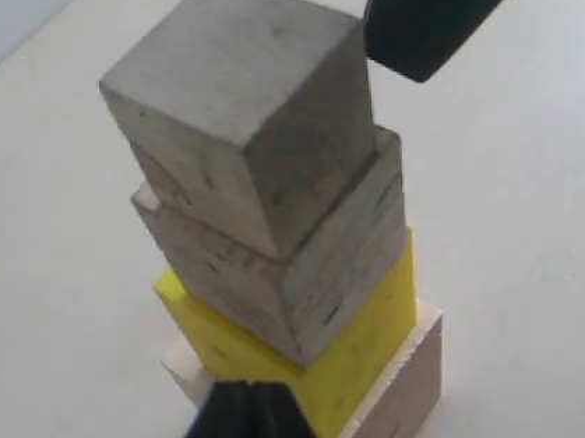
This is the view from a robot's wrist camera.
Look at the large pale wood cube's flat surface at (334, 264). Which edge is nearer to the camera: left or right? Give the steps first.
Normal (right, down, forward): x=0.74, y=0.45, z=-0.50
Result: The left edge.
